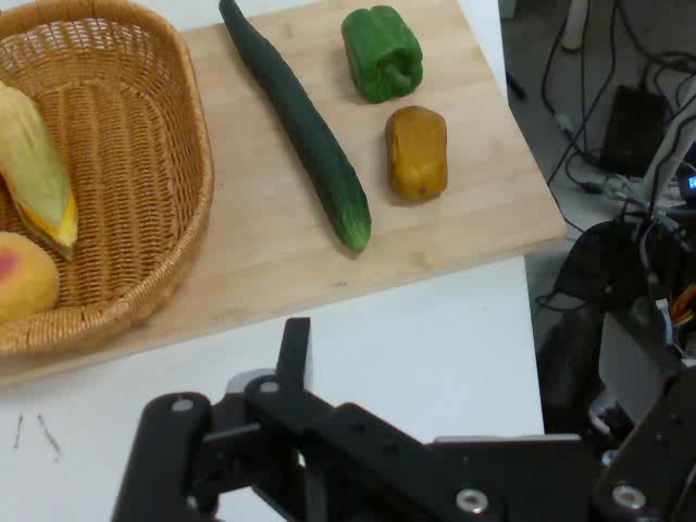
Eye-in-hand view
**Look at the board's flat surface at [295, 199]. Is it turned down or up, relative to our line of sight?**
Up

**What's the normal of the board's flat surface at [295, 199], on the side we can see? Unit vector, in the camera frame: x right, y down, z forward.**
x=-0.05, y=-0.49, z=-0.87

